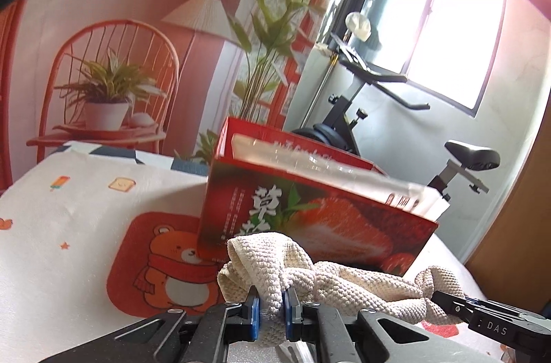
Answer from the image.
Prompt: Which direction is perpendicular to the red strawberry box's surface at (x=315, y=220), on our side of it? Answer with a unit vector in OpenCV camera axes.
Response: (0.11, 0.40, -0.91)

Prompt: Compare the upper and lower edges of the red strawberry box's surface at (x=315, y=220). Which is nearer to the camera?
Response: The upper edge

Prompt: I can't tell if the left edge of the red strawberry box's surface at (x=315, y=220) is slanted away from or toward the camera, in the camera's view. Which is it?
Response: Toward the camera

